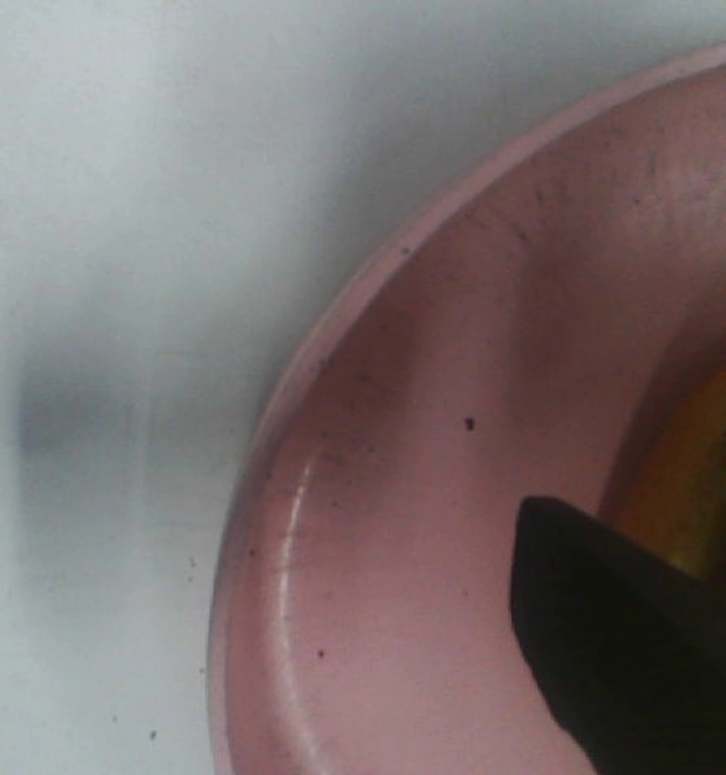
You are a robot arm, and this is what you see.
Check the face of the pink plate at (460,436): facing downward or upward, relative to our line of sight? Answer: Down.
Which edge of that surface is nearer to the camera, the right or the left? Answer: Left.
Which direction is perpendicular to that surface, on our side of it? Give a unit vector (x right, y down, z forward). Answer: (0.28, 0.32, -0.90)
